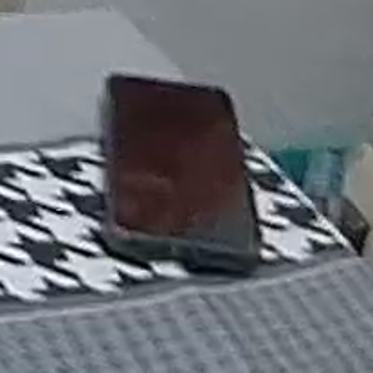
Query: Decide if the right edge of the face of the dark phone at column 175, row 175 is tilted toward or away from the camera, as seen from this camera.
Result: away
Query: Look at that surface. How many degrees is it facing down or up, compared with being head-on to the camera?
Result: up by 60 degrees
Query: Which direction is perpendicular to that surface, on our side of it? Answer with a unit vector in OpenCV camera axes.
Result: [0.22, -0.84, -0.49]
